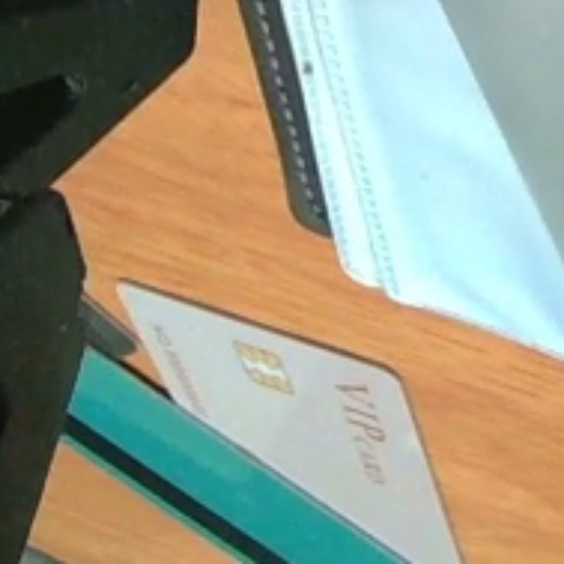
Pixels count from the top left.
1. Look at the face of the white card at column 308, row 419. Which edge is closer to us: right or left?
Right.
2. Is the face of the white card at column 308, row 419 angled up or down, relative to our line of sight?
Down.
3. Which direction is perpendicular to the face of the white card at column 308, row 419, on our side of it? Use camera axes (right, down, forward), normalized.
[-0.51, 0.75, -0.41]
